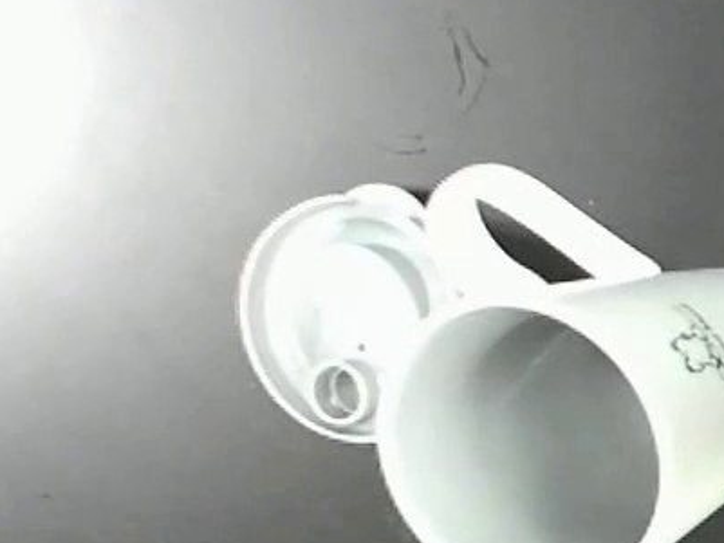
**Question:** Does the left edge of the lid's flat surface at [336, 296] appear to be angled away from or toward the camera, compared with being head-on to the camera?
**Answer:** Away

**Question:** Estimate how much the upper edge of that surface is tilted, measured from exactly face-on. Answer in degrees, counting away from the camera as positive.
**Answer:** -6

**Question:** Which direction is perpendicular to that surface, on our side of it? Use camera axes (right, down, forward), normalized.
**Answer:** [-0.56, 0.07, -0.82]

